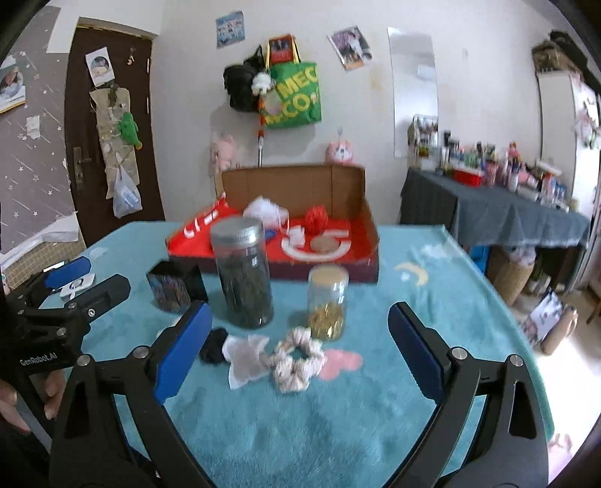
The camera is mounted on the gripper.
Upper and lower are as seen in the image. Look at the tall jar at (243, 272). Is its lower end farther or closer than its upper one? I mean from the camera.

Farther

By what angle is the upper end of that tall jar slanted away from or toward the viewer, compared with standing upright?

0°

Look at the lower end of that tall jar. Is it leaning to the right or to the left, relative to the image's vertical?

Right

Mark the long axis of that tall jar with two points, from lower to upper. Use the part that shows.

(252, 329) and (236, 215)

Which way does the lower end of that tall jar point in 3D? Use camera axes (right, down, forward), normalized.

[0.00, 0.90, 0.43]

